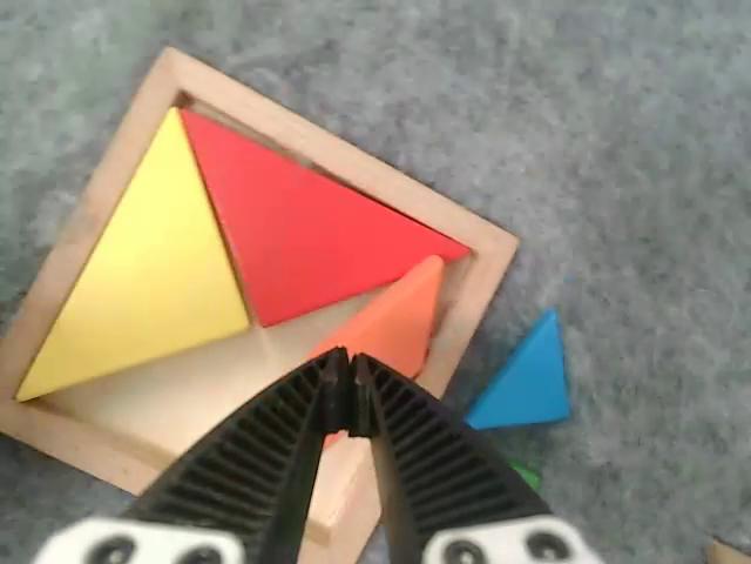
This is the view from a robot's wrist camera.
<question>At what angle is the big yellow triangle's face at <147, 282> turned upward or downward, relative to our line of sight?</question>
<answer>0 deg</answer>
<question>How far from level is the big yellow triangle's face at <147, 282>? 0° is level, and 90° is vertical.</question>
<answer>2 deg</answer>
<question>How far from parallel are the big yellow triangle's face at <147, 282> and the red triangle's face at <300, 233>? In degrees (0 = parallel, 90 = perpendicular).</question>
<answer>2 deg</answer>
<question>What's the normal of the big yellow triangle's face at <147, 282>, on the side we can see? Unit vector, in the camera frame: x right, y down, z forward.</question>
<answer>(0.06, 0.00, -1.00)</answer>
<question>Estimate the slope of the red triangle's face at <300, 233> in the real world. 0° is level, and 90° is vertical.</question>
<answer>1 deg</answer>
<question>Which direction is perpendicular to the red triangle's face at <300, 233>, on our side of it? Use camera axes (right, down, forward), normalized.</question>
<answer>(0.10, 0.01, -1.00)</answer>
